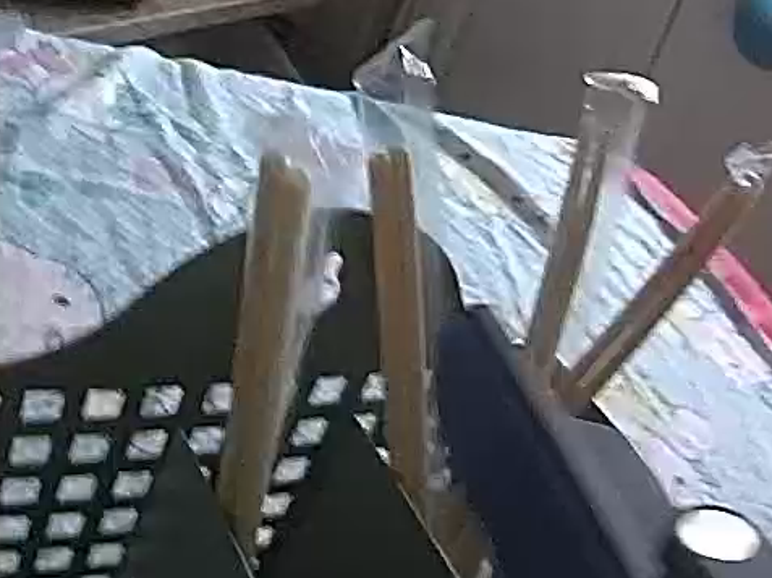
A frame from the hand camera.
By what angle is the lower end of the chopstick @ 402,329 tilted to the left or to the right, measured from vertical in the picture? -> right by 3°
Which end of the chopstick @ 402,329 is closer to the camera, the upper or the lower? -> upper
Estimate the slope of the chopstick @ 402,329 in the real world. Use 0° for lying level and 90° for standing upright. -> 61°
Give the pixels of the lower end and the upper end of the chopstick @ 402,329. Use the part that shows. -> 409,513 and 388,145
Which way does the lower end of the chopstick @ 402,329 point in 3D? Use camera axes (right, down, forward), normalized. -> [0.08, 0.91, 0.40]
